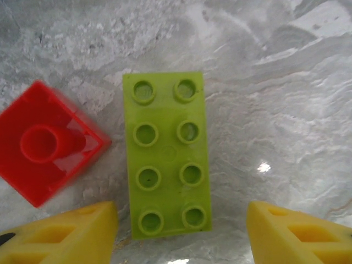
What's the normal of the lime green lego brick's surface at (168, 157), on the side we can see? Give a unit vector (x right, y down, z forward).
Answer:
[0.10, 0.00, -1.00]
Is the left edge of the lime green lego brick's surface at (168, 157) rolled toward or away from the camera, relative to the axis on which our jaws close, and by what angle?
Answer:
7° toward the camera
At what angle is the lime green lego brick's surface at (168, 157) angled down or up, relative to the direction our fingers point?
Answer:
26° up
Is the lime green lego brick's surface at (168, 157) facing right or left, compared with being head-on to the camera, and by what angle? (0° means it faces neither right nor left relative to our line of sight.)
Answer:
4° right
